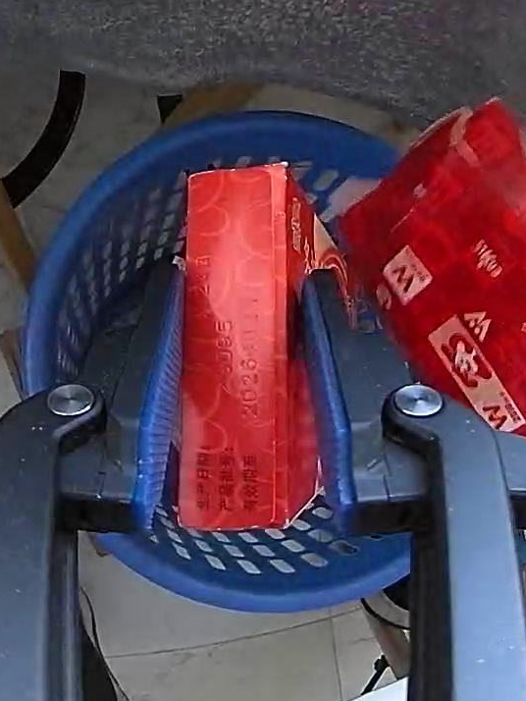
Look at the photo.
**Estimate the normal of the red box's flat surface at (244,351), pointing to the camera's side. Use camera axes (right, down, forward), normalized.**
[-0.12, -0.09, -0.99]

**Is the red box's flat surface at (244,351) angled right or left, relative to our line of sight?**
left

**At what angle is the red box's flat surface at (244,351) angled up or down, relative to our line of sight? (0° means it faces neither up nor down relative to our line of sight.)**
up by 5°

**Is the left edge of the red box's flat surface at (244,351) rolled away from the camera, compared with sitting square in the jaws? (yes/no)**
yes

